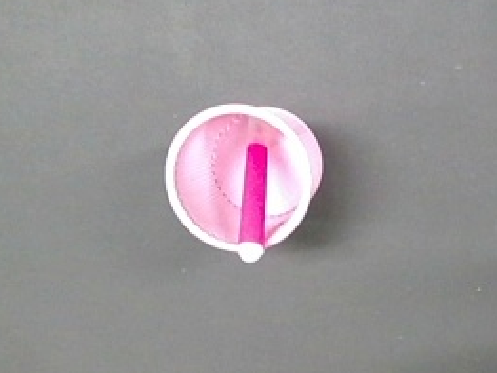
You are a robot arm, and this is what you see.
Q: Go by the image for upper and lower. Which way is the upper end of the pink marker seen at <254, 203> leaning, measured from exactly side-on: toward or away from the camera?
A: away
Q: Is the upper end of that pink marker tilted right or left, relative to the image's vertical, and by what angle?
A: right by 4°
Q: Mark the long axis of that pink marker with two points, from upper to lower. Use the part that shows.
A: <258, 143> and <250, 262>
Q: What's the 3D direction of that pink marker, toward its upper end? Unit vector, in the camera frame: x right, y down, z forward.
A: (0.06, -0.70, 0.71)
